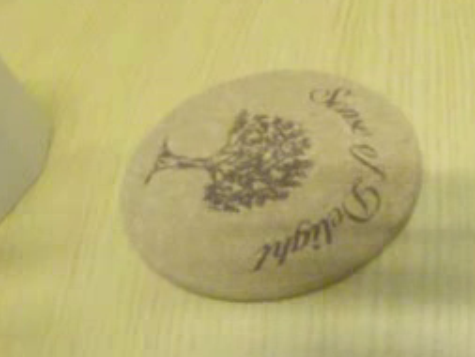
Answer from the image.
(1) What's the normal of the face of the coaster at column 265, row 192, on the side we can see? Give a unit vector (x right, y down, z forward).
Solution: (-0.20, -0.59, -0.78)
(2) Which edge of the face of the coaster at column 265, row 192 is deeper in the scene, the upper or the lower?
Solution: Upper.
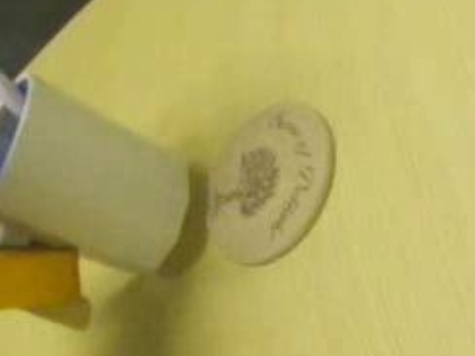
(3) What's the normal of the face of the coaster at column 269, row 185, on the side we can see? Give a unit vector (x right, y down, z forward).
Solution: (-0.68, -0.41, -0.60)
